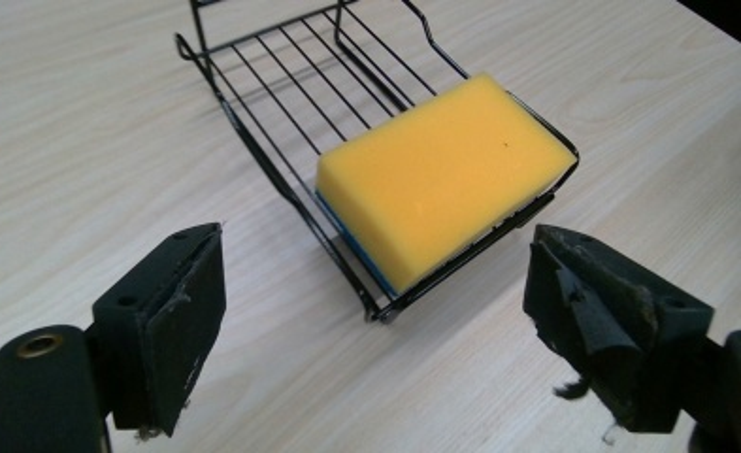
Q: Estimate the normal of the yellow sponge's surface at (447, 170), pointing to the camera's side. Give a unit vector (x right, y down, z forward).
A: x=0.18, y=-0.43, z=-0.88
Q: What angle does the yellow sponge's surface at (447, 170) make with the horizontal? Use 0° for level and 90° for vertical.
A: 2 degrees
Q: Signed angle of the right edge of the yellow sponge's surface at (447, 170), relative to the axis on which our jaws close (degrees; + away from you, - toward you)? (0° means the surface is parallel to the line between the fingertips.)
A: 7
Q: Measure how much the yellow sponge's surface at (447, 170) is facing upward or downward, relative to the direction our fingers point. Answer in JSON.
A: {"direction": "up", "degrees": 44}
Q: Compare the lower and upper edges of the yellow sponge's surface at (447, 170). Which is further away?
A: Upper
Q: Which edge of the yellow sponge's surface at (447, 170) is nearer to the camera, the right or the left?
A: Left
